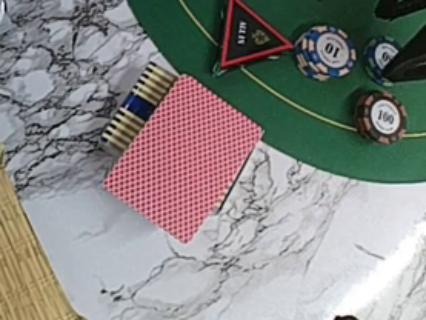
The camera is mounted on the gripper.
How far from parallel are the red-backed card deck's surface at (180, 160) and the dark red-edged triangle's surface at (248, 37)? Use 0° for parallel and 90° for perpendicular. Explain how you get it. Normal (right, down, forward): (0.23, -0.20, -0.95)
Other normal: (0.25, -0.20, -0.95)
Result: 1°
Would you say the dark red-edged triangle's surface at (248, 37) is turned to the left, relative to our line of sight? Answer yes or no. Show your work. Normal (right, down, forward): (0.25, -0.20, -0.95)
Result: No
